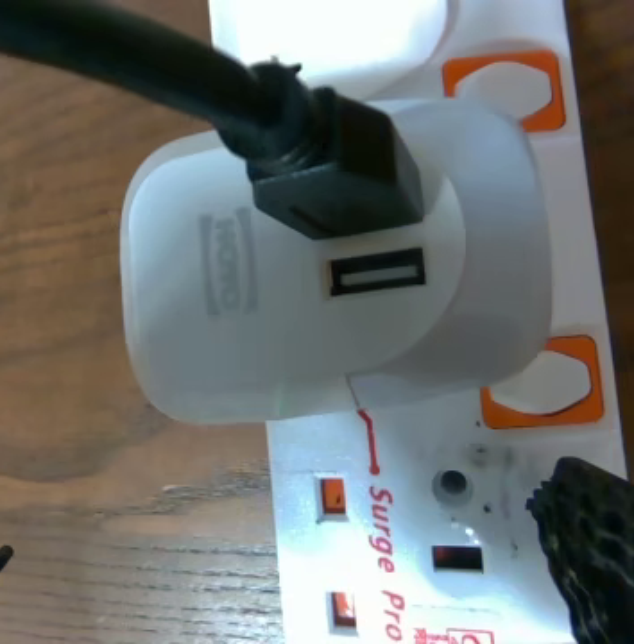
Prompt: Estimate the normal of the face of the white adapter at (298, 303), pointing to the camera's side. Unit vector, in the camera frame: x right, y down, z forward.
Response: x=-0.21, y=0.00, z=-0.98

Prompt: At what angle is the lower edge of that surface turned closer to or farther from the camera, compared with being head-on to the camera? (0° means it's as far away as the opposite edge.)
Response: closer by 2 degrees

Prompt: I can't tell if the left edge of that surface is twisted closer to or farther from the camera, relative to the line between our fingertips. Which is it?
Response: farther

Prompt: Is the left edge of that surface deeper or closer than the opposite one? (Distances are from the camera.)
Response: deeper

